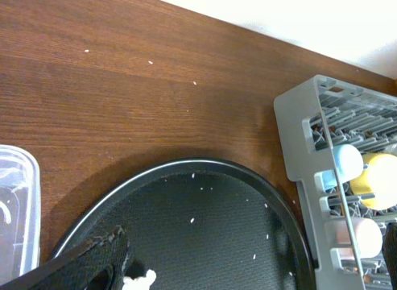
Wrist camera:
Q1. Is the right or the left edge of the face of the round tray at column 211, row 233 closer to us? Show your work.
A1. Normal (right, down, forward): (0.41, -0.28, -0.87)
Result: left

